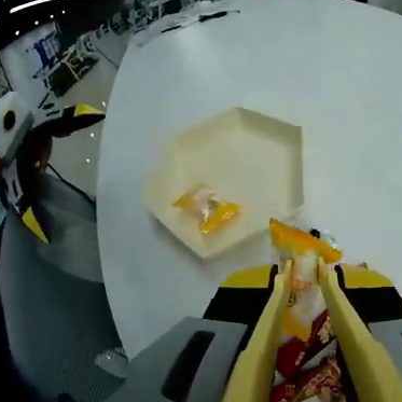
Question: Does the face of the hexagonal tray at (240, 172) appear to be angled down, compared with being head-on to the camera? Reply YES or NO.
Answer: NO

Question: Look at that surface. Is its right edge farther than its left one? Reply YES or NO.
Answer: NO

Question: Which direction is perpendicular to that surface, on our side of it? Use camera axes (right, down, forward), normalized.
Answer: (-0.40, -0.48, -0.78)

